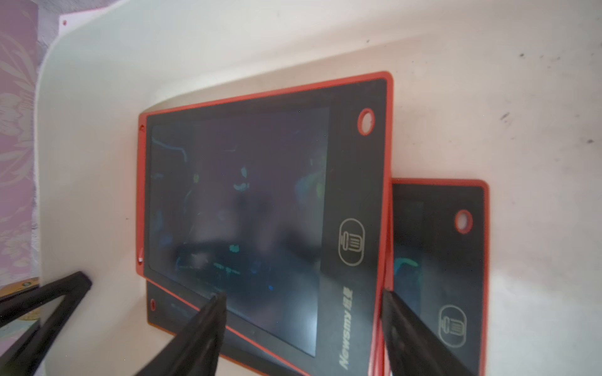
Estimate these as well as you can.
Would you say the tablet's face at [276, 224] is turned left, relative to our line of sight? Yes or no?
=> Yes.
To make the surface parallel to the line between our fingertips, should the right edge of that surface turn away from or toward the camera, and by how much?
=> Turn it 29° away from the camera.
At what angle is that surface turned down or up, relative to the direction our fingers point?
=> 25° up.
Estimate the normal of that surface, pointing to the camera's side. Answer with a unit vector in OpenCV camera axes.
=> (-0.49, 0.02, -0.87)
